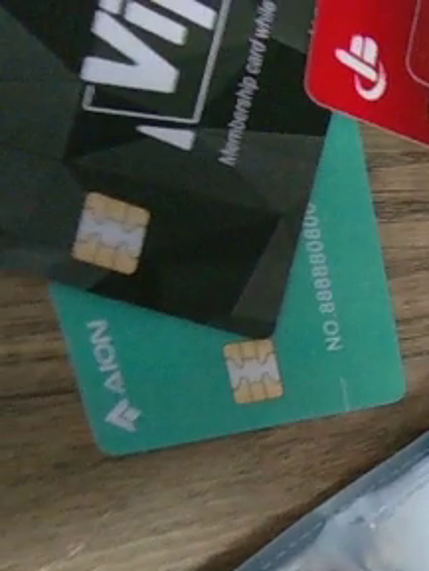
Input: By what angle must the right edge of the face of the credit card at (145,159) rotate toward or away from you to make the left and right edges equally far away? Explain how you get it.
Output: Normal (right, down, forward): x=0.12, y=-0.05, z=-0.99
Result: turn it 4° toward me
